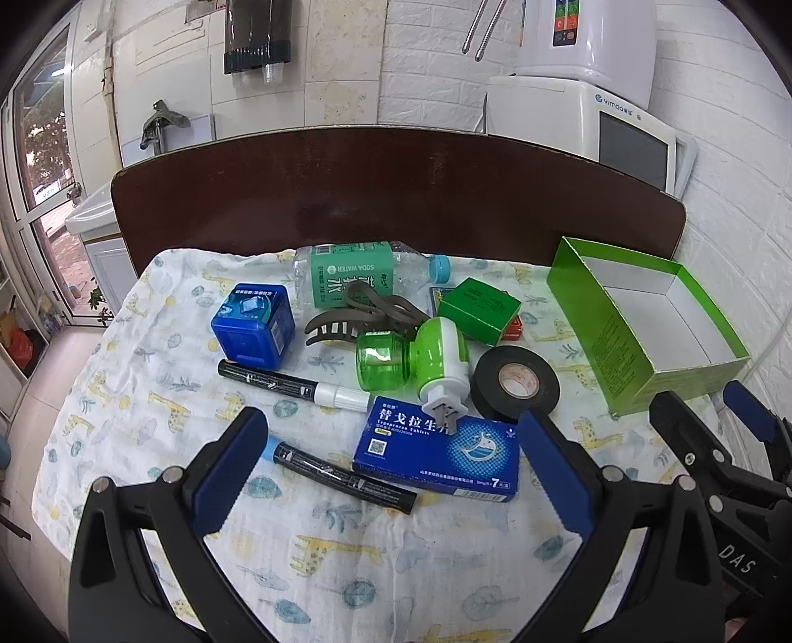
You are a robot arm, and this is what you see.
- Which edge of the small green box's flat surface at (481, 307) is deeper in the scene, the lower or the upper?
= upper
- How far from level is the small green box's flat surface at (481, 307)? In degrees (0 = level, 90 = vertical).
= 4°
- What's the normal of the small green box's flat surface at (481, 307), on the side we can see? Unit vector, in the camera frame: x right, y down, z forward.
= (0.10, -0.76, -0.64)
